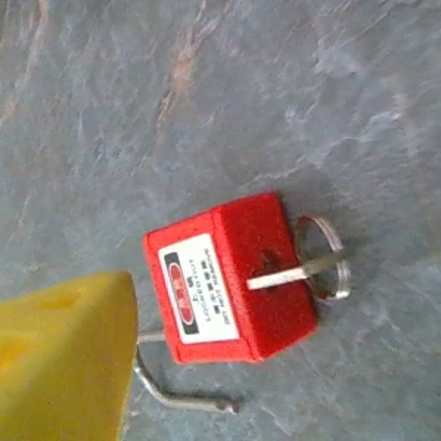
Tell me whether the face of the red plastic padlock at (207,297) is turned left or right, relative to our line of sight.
Left
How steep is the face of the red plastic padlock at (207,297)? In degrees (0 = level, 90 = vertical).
1°
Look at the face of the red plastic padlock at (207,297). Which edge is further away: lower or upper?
The lower edge
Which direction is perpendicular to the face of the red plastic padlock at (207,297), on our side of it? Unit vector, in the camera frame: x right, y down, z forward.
(-0.80, 0.22, -0.56)
